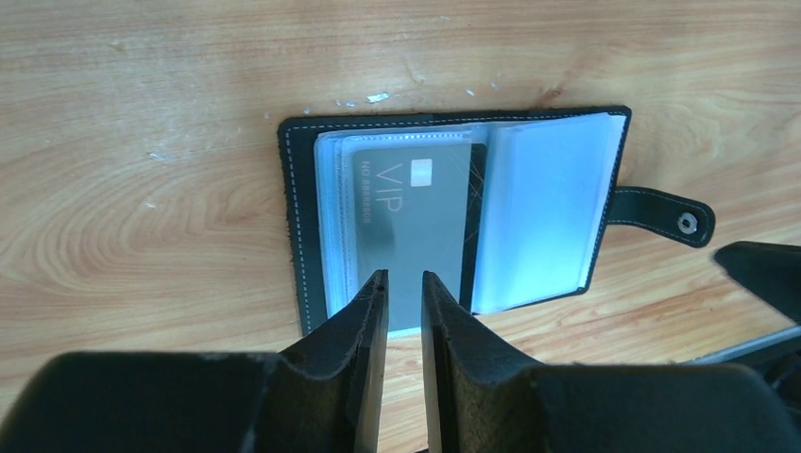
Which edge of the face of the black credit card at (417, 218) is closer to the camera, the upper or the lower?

upper

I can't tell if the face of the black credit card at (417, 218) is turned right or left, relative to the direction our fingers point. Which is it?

right

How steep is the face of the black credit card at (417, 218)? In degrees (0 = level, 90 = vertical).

3 degrees

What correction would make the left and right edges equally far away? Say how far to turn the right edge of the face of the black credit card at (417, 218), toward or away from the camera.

turn it 19 degrees toward the camera

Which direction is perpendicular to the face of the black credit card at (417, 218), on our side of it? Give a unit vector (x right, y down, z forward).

x=0.26, y=0.38, z=-0.89

